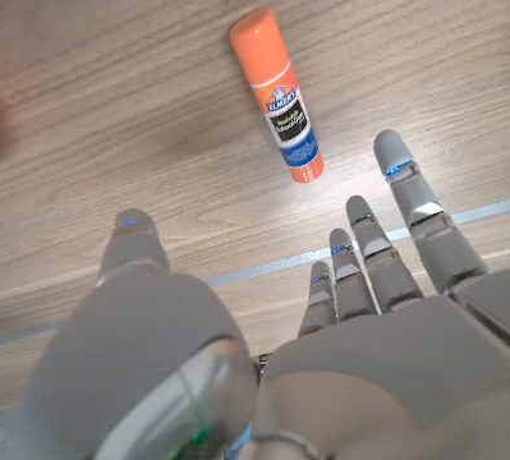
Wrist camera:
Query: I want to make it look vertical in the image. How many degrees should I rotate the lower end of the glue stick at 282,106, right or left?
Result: turn it 22° left
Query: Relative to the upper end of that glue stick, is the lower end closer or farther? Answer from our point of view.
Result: farther
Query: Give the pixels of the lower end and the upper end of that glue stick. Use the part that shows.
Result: 313,181 and 245,15
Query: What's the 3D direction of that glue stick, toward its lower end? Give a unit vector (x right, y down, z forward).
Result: [0.46, 0.56, 0.69]
